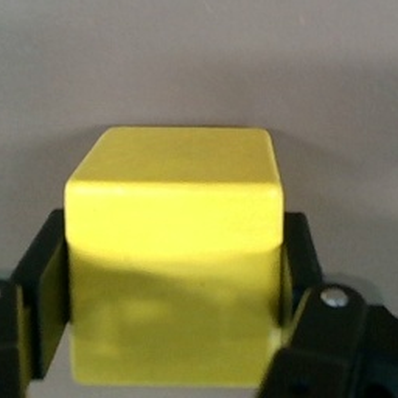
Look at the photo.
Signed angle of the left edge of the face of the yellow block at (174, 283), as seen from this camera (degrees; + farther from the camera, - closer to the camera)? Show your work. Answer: Normal (right, down, forward): [-0.07, 0.37, -0.93]
Result: 7
